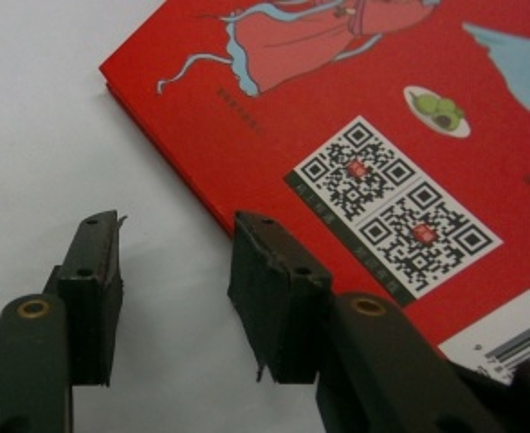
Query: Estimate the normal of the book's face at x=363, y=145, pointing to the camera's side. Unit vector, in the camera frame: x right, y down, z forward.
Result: (-0.19, -0.13, -0.97)
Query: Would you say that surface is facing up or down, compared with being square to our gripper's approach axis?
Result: Up
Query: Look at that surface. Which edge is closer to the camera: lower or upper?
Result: Lower
